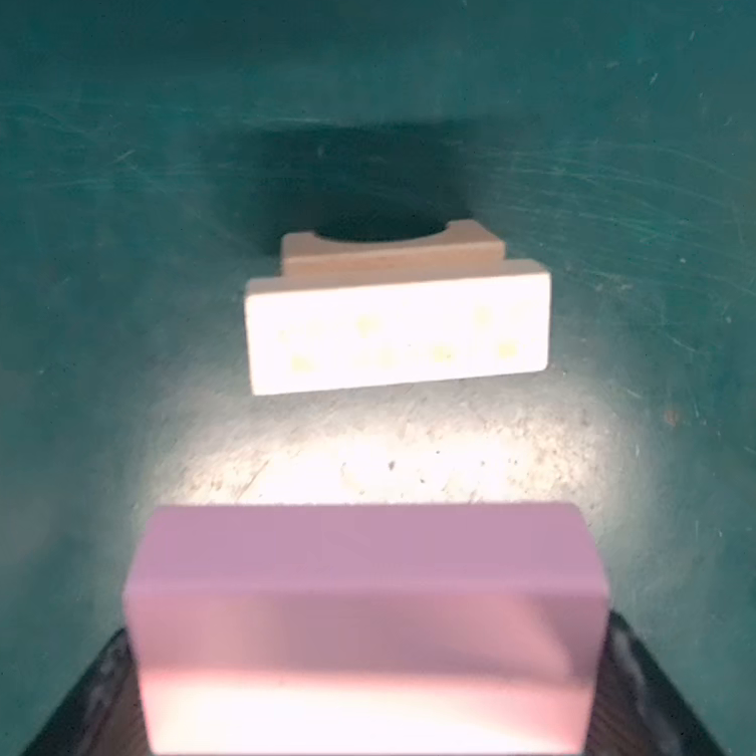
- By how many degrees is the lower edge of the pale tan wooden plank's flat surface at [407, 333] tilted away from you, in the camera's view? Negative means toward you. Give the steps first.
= Normal (right, down, forward): [0.07, 0.48, -0.87]
Result: 26
